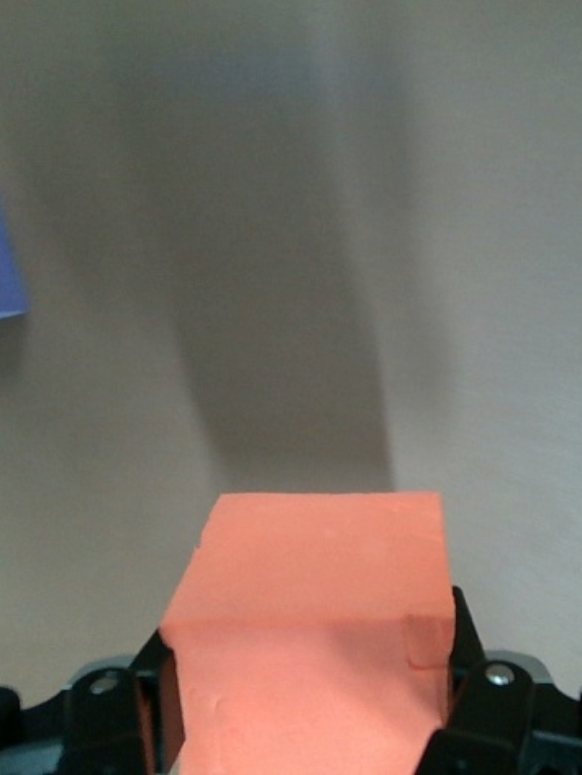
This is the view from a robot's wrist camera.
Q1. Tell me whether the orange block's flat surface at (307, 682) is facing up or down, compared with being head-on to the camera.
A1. down

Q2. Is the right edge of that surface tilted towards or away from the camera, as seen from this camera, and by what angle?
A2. towards by 7°

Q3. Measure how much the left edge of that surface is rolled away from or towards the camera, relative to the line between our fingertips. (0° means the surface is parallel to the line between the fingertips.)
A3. away by 2°

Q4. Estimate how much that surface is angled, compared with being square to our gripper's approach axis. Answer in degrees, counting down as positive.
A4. 3

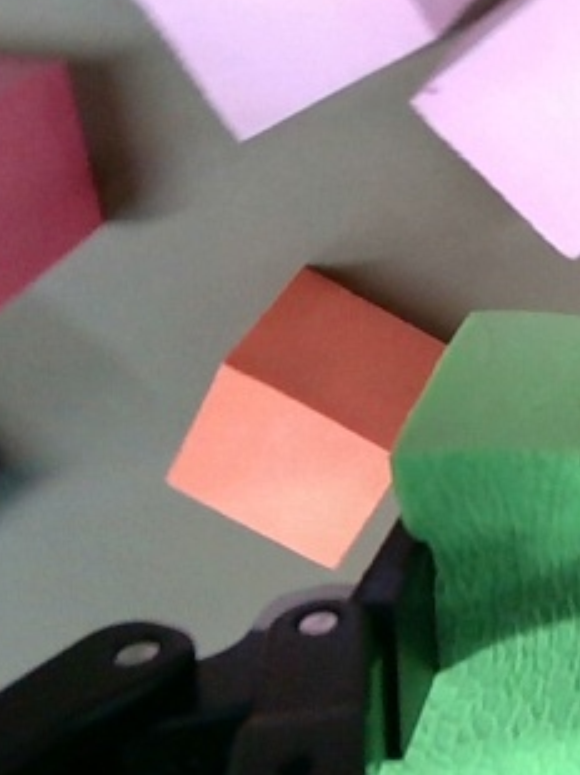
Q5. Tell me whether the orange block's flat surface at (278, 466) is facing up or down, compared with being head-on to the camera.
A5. down

